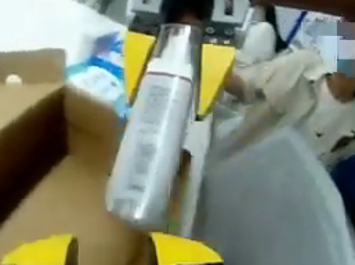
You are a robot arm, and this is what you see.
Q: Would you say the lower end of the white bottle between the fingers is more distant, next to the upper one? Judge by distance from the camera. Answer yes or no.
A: No.
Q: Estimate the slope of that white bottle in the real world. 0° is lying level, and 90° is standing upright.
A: 33°.
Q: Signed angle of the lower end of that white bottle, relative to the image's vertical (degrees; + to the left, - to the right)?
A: 15
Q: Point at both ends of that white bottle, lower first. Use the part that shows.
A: [129, 226] and [183, 25]
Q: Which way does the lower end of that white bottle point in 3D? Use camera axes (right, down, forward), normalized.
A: [-0.20, 0.88, -0.43]
